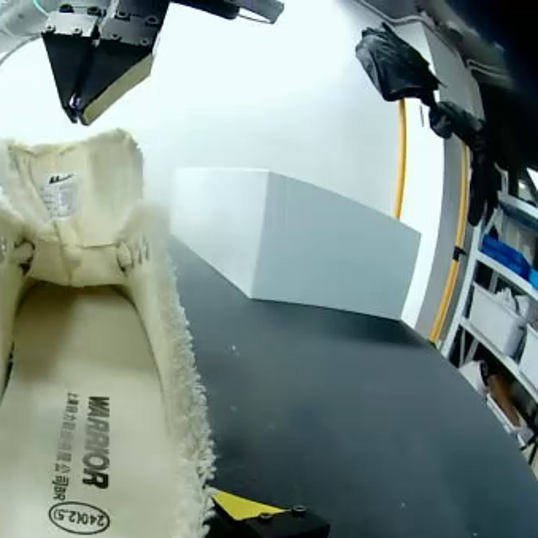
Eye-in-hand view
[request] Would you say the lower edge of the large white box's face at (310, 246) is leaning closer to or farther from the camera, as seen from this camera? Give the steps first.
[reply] Normal (right, down, forward): [0.47, 0.29, -0.83]
Result: farther from the camera
